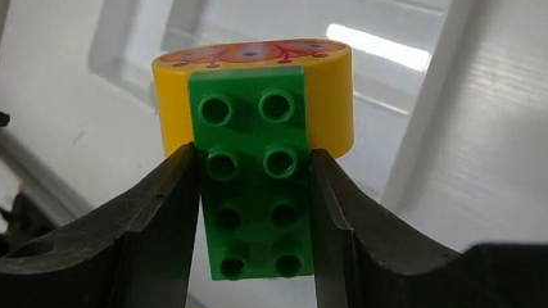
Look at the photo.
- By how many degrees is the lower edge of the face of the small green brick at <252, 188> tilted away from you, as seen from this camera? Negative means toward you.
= 27
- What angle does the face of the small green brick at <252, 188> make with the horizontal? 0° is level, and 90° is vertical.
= 39°
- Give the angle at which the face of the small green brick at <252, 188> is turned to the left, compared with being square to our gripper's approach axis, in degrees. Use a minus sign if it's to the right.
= 2
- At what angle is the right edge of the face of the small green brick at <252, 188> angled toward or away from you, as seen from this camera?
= toward me by 5°
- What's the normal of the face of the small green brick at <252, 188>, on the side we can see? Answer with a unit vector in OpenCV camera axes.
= (-0.05, 0.39, -0.92)
